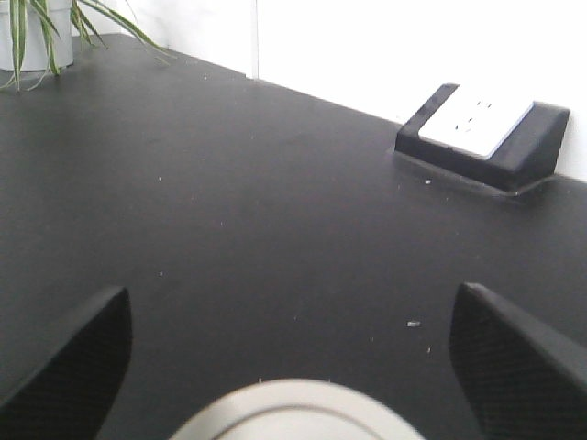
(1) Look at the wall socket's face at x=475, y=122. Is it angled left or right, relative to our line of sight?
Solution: left
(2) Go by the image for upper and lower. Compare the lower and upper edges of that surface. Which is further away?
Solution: the upper edge
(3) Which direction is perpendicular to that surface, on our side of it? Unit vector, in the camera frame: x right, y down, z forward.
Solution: (-0.38, -0.61, -0.70)
